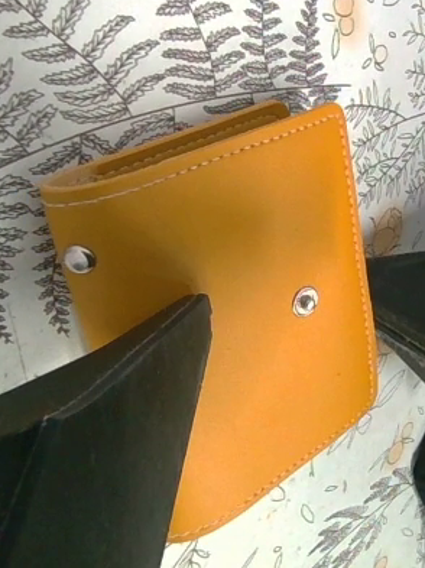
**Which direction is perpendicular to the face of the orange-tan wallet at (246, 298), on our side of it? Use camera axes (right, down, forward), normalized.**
x=0.43, y=0.32, z=-0.85

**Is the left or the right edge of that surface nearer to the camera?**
left

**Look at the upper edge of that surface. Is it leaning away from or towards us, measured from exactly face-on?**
towards

